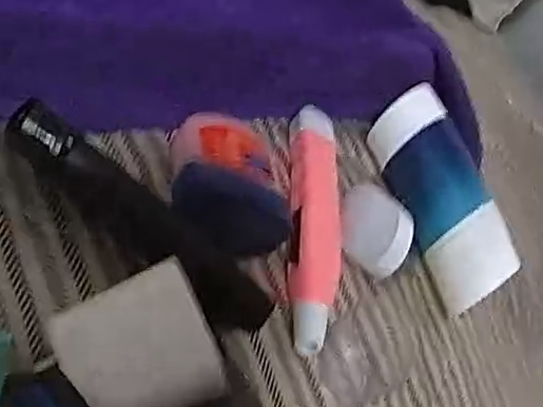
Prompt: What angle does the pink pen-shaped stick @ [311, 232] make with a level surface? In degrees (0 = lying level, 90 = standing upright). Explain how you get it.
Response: Ends: upper [307, 108]; lower [303, 356]
Axis, lower to upper (right, down, forward): x=0.04, y=-0.75, z=0.65
Up: x=0.58, y=-0.54, z=-0.61
Result: 2 degrees.

